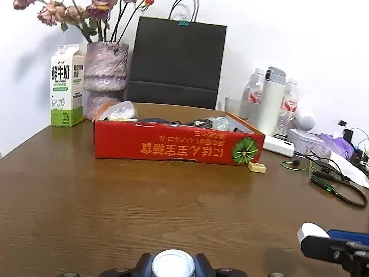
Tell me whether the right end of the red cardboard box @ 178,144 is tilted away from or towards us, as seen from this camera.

Away from us.

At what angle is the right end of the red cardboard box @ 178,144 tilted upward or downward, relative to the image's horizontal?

4° downward.

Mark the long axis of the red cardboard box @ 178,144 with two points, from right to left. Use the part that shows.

263,153 and 93,139

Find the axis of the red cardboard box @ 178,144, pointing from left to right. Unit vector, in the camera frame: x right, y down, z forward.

[0.97, 0.08, 0.21]

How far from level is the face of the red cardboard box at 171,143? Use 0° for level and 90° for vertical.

87°.

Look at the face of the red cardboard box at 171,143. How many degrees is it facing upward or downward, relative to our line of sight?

22° downward.

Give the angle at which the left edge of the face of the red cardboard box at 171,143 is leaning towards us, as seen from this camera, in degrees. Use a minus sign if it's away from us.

8

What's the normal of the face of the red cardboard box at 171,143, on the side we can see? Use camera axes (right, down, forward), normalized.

[0.17, 0.35, -0.92]

